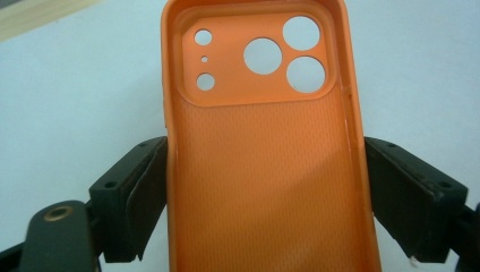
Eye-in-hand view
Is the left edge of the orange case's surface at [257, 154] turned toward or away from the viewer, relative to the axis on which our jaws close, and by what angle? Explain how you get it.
Normal (right, down, forward): [-0.01, -0.13, -0.99]
Line between the fingertips: [1.00, 0.01, 0.00]
Result: 0°
